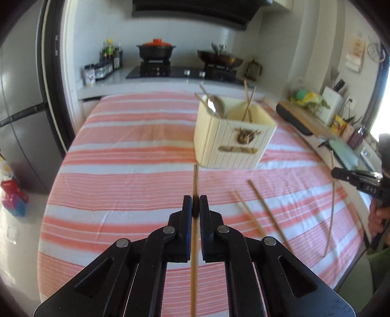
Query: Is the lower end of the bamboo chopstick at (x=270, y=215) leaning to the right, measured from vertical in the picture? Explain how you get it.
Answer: Ends: lower (x=291, y=251); upper (x=248, y=180)
Result: yep
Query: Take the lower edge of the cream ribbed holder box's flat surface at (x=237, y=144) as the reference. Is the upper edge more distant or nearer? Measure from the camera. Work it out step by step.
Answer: Normal (right, down, forward): x=0.08, y=0.69, z=-0.72
Result: nearer
